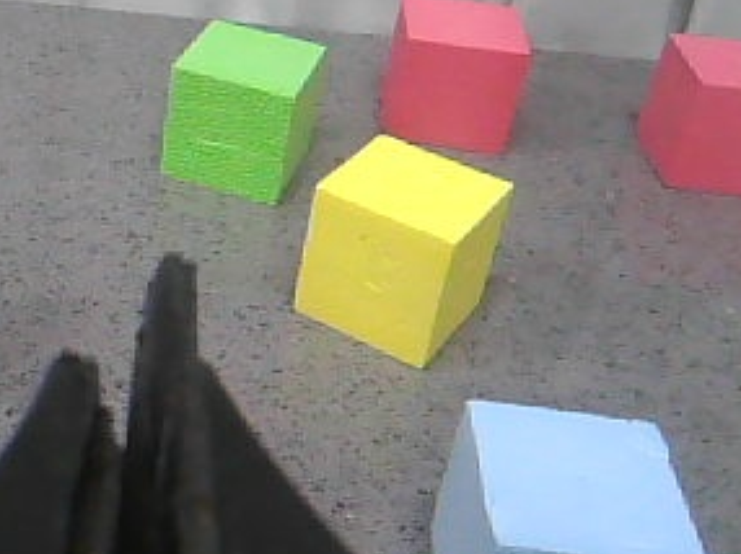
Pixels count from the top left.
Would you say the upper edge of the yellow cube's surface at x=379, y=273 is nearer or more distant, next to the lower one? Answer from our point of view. Nearer
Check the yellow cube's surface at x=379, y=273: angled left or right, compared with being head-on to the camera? Left
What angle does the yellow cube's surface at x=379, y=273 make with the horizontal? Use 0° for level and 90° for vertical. 89 degrees
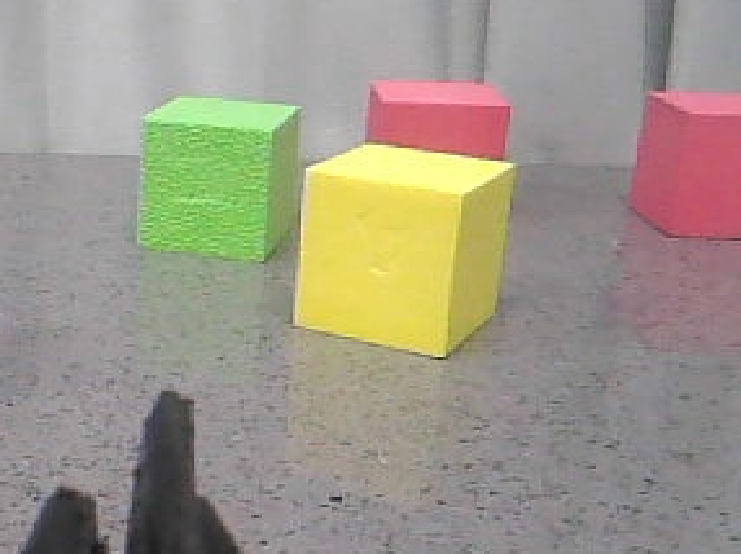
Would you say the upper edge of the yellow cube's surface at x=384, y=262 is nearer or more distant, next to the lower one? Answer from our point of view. Nearer
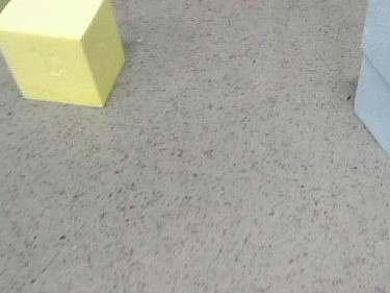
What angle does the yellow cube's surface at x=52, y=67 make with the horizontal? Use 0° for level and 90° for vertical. 89 degrees
